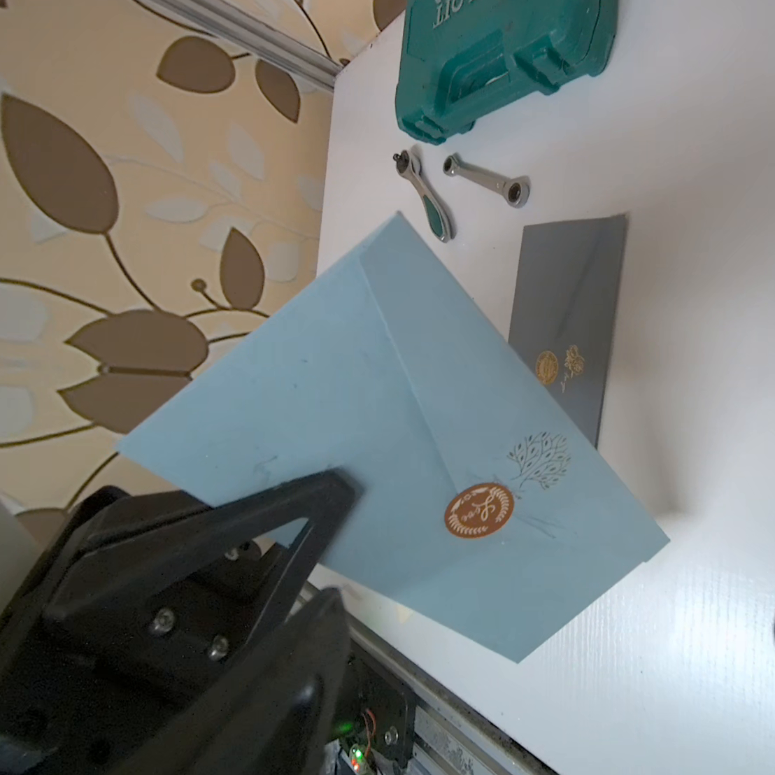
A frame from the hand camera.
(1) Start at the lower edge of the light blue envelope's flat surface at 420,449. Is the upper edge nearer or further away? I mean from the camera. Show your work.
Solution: Normal (right, down, forward): [0.01, 0.53, -0.85]
Result: nearer
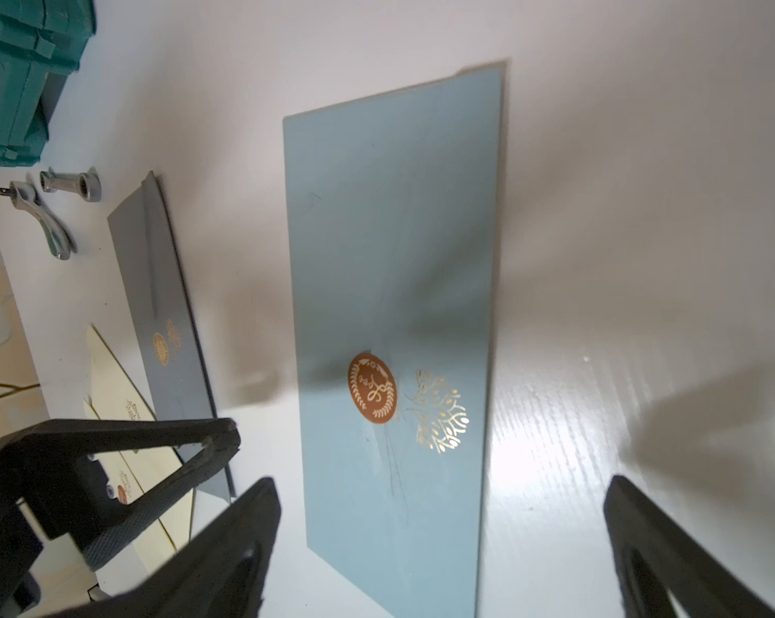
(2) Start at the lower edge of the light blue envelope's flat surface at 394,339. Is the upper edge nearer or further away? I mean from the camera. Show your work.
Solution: Normal (right, down, forward): [-0.61, 0.17, -0.77]
Result: nearer
